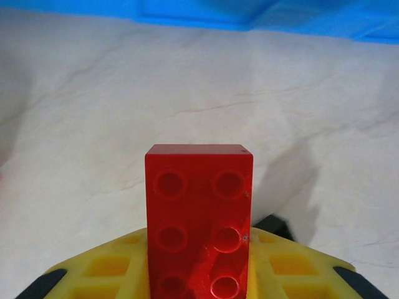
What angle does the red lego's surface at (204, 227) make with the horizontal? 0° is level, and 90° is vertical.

15 deg.

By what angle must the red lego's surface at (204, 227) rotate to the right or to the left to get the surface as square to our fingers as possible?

0 deg.

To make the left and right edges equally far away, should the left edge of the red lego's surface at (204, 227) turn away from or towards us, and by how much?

Turn it 2 deg away from us.

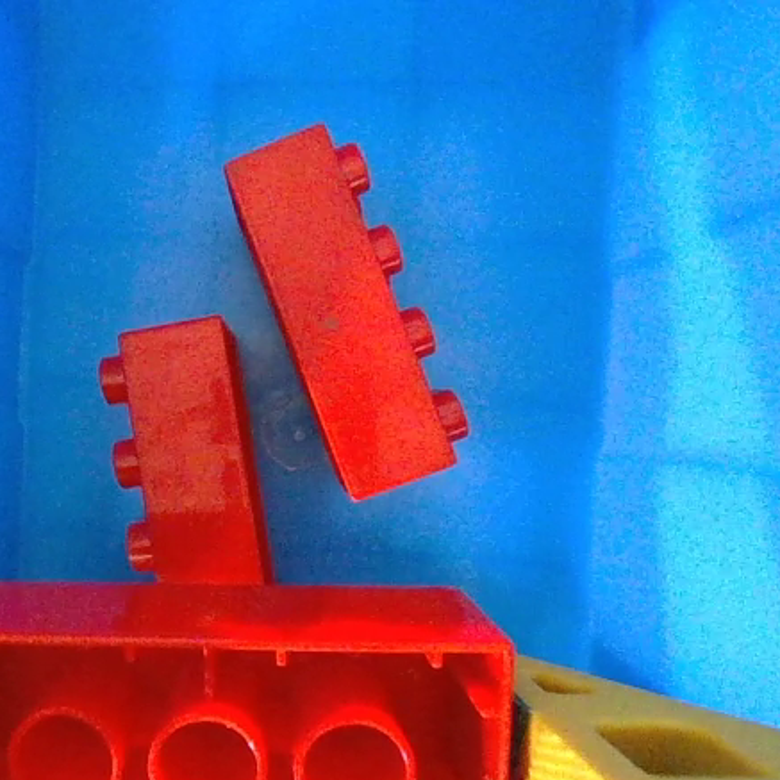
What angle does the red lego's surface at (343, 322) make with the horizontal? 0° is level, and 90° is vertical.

1 deg.

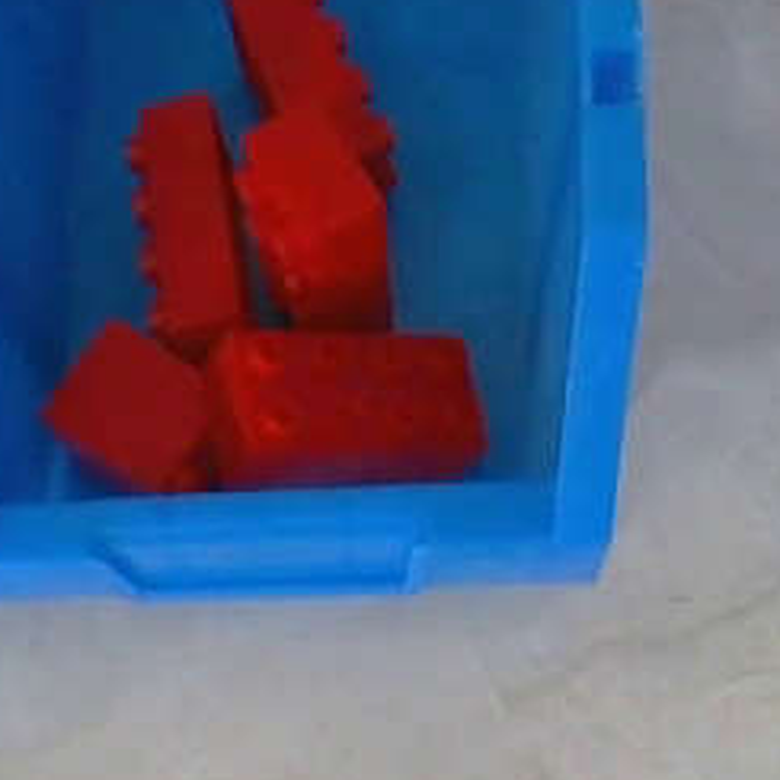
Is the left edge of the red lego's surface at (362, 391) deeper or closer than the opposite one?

Closer.

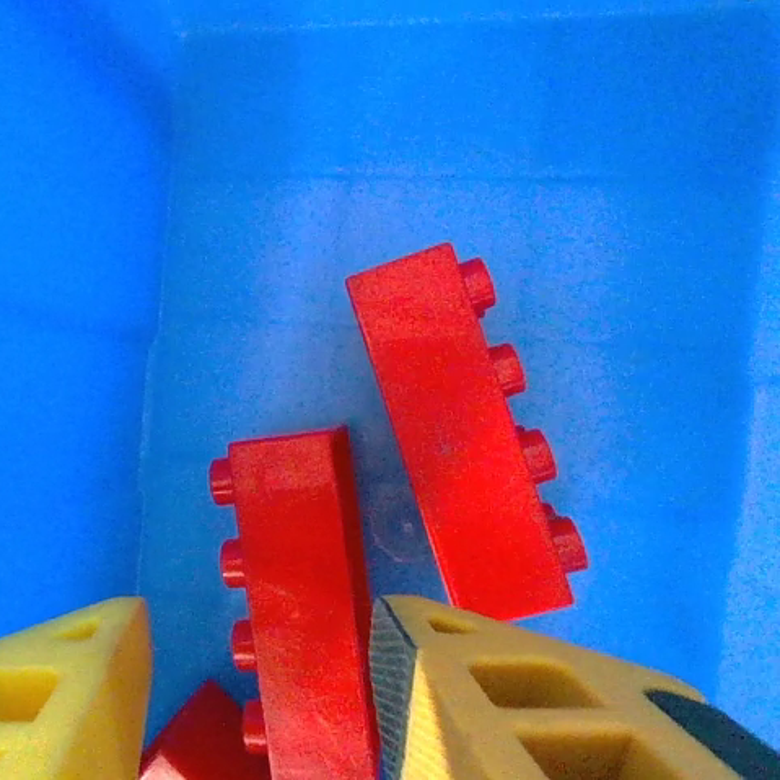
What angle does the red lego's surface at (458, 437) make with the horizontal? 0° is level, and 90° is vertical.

2 deg.

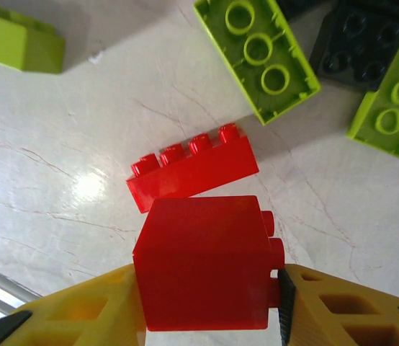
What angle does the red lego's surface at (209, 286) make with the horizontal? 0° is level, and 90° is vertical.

4 deg.

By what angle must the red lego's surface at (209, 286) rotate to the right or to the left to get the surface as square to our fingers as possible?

Turn it 1 deg to the left.

